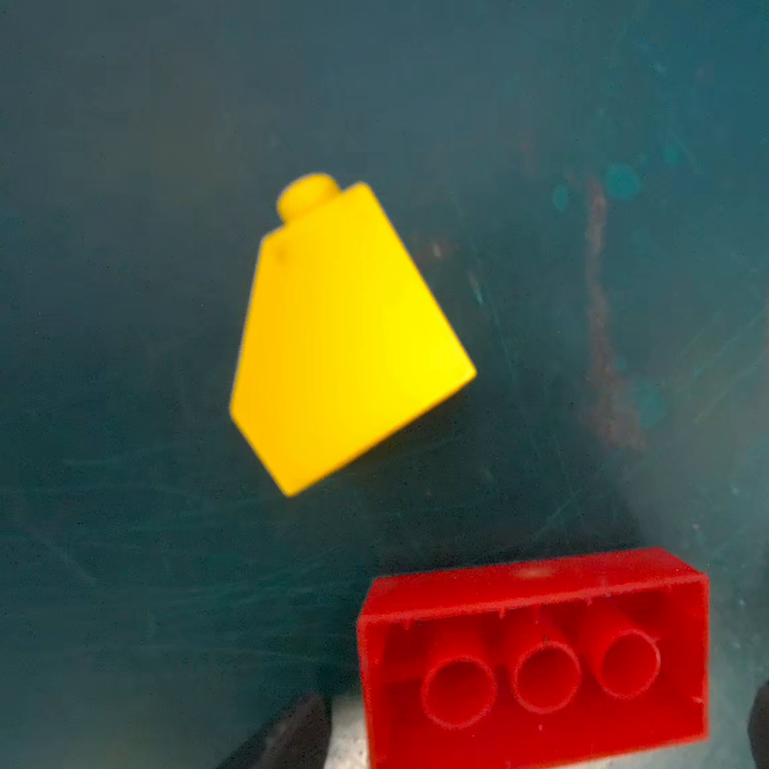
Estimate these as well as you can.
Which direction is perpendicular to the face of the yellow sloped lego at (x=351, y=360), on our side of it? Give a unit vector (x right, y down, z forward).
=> x=-0.18, y=-0.06, z=-0.98
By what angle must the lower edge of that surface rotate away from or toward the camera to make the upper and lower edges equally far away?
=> Turn it away from the camera by 6 deg
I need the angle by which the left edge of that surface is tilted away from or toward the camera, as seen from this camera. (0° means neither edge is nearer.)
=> Away by 14 deg
